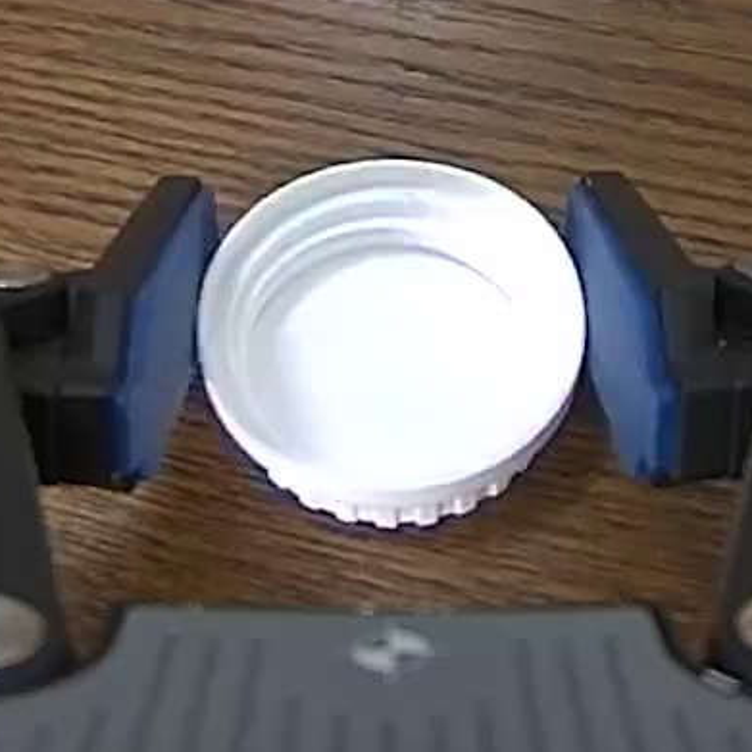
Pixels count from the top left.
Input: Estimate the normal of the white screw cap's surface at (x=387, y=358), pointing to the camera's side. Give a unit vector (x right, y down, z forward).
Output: (-0.05, -0.25, -0.97)
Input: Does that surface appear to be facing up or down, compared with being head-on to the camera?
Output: Up.
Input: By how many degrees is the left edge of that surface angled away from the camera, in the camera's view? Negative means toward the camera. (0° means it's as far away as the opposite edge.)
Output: 2
